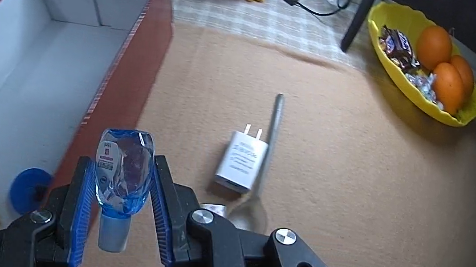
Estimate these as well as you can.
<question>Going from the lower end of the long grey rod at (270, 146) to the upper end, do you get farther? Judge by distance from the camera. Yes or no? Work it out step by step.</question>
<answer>Ends: upper (281, 93); lower (255, 197)
Axis, lower to upper (right, down, forward): [0.26, -0.84, 0.48]
Result: yes</answer>
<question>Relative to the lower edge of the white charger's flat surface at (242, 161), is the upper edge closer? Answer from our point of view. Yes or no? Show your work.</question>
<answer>Normal (right, down, forward): [0.20, -0.41, -0.89]
Result: no</answer>
